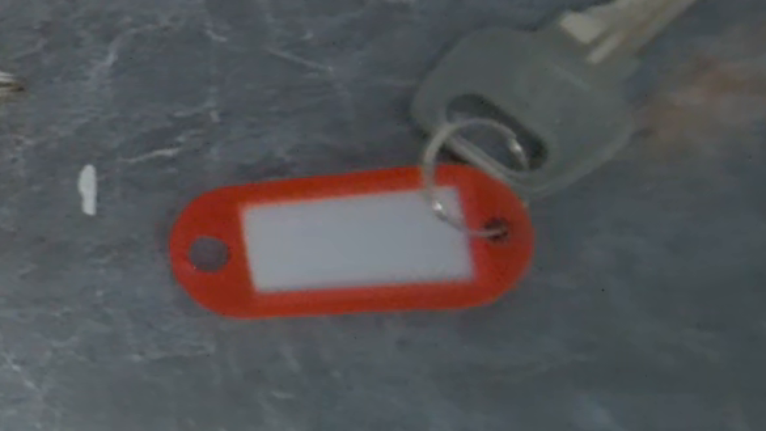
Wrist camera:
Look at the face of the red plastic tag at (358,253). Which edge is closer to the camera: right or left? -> The left edge.
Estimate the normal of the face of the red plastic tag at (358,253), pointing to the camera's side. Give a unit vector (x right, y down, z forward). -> x=0.22, y=-0.03, z=-0.97
